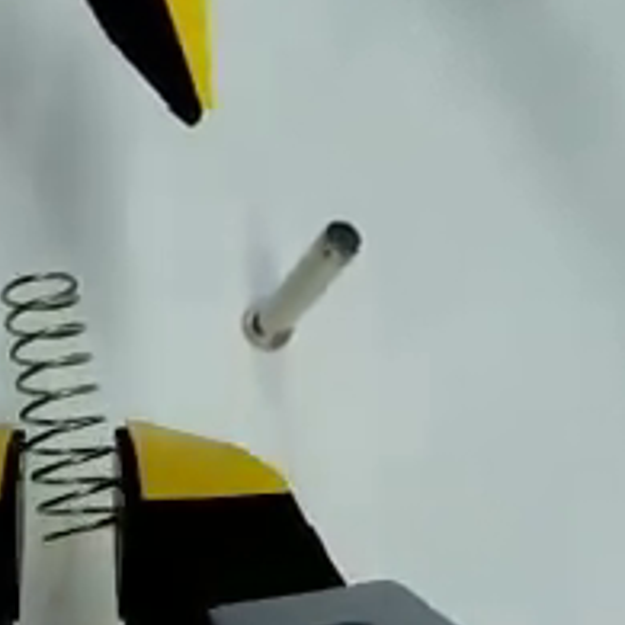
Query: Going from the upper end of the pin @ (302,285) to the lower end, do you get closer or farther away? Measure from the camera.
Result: farther away
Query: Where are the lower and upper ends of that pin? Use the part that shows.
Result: (250,343) and (353,225)
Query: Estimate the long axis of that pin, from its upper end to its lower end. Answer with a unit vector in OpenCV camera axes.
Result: (-0.41, 0.42, 0.81)
